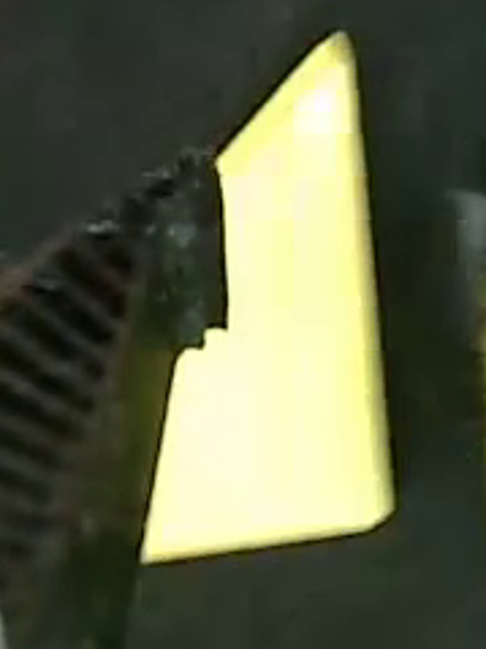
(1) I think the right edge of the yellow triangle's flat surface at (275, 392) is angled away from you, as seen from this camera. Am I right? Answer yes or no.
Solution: yes
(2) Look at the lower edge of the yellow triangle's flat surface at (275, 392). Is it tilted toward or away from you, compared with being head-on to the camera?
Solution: away from me
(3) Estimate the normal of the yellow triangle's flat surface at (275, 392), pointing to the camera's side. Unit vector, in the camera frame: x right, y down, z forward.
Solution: (0.16, 0.57, -0.81)
